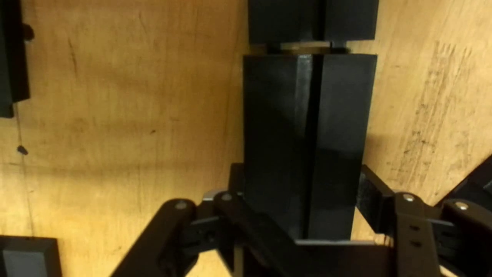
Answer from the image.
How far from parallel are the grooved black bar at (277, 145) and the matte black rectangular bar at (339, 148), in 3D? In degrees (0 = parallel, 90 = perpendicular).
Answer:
4°
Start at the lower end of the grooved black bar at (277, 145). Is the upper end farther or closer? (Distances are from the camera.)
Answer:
closer
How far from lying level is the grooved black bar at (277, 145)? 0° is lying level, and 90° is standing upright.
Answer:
0°
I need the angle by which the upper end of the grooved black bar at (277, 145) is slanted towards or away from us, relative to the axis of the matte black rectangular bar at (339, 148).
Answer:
towards us by 1°
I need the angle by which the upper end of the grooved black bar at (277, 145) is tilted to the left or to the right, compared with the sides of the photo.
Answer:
to the left by 2°
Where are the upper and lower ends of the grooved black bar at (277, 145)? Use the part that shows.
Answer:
(274, 54) and (280, 238)
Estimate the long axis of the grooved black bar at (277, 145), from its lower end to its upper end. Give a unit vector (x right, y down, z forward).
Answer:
x=-0.06, y=-0.95, z=-0.32
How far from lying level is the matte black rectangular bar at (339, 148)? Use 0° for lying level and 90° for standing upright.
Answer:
1°
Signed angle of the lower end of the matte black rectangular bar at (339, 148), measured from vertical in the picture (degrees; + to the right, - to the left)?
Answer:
-6
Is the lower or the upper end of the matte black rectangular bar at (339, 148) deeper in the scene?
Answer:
the lower end
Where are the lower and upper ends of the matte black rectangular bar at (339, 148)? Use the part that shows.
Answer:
(329, 242) and (349, 54)
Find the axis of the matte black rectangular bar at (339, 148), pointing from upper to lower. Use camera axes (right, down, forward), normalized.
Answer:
x=0.00, y=0.95, z=0.30
